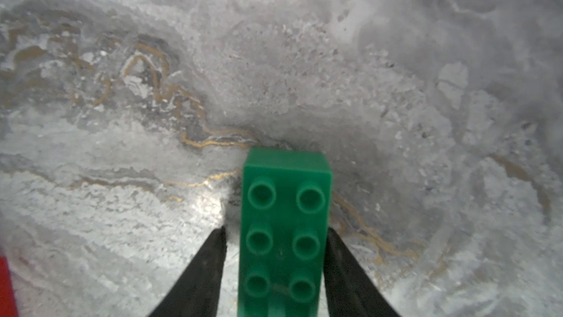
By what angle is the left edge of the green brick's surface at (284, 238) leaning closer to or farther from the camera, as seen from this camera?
2° closer.

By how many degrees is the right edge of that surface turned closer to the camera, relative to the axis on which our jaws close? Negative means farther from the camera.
0

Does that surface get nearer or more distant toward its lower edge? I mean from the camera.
More distant.

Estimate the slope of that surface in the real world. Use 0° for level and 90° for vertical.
3°.

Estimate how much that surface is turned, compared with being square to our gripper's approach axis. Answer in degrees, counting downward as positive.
-19

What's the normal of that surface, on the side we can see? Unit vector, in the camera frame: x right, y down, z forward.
x=0.01, y=0.29, z=-0.96

